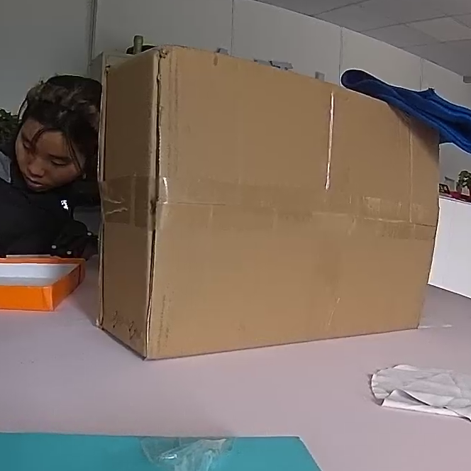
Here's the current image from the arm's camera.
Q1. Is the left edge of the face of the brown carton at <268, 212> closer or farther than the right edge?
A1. Closer

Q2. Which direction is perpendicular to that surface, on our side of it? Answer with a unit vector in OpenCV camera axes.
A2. x=0.58, y=0.11, z=-0.81

